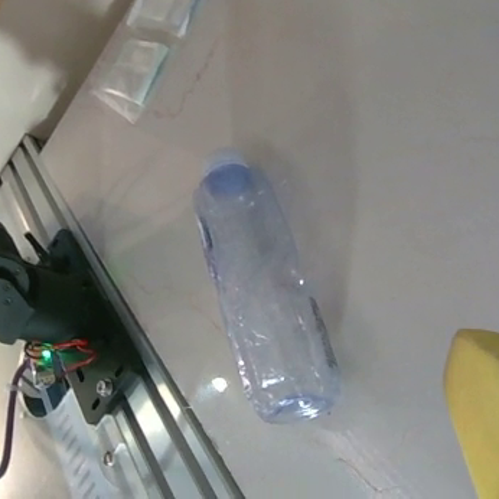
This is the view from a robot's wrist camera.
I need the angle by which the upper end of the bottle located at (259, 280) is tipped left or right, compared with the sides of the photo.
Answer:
17° left
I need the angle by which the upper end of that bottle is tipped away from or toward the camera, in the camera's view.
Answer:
27° away
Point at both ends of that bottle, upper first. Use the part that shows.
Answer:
(221, 153) and (301, 421)
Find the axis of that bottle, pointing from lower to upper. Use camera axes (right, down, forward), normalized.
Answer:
x=-0.24, y=-0.84, z=0.49
